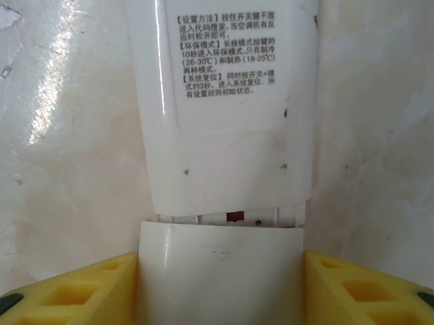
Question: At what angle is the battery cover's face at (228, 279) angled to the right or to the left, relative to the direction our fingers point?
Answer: right by 2°

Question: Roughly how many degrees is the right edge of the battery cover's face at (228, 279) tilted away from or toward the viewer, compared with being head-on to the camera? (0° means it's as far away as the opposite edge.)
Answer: away by 5°

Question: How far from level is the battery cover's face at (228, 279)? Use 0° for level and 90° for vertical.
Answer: 17°

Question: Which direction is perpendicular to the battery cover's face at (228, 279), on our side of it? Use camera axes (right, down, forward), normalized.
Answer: x=0.03, y=-0.03, z=-1.00

